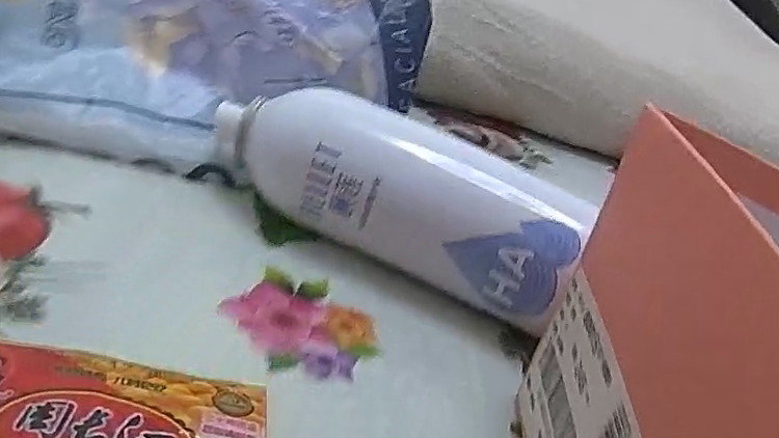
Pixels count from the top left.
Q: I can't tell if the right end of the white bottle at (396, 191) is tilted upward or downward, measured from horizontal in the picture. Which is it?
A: Downward.
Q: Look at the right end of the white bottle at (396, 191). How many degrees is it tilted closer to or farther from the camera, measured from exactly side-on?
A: 11 degrees closer to the camera.
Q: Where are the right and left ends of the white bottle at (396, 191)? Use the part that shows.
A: (570, 279) and (215, 115)
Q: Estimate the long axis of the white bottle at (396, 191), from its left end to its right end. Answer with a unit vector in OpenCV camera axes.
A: (0.90, 0.41, -0.17)
